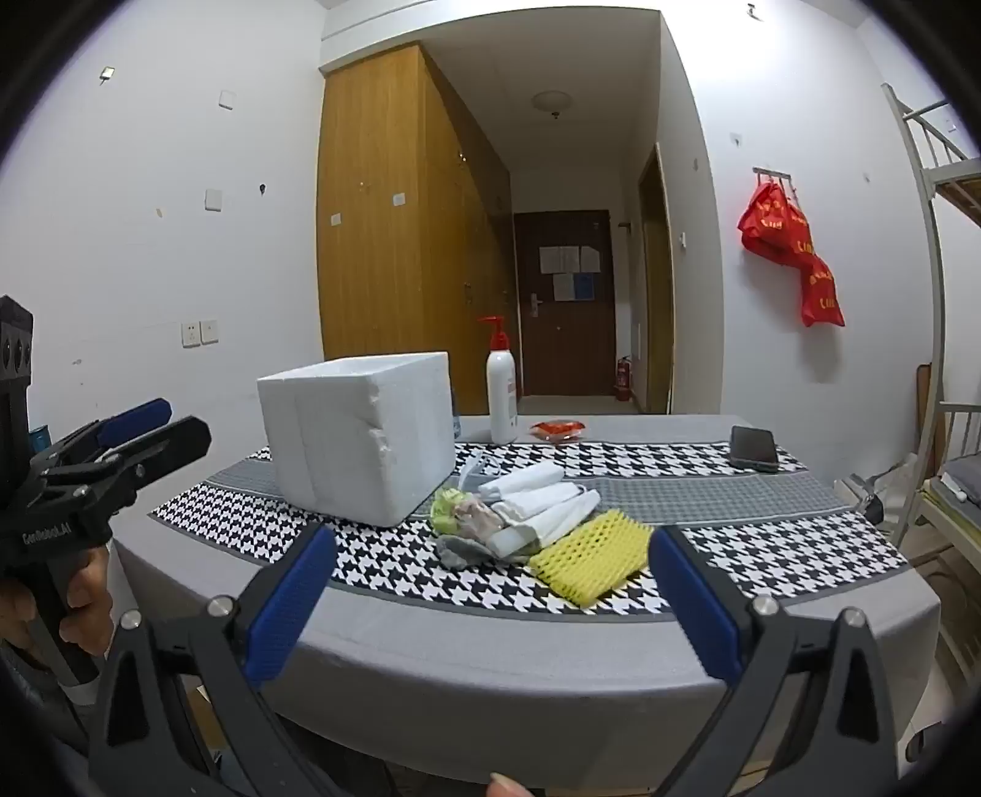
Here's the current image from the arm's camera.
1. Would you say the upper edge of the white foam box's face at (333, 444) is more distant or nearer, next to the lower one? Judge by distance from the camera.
nearer
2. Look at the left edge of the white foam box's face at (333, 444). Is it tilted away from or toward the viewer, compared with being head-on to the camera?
away
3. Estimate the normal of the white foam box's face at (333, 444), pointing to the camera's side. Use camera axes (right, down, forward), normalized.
[-0.29, 0.22, -0.93]
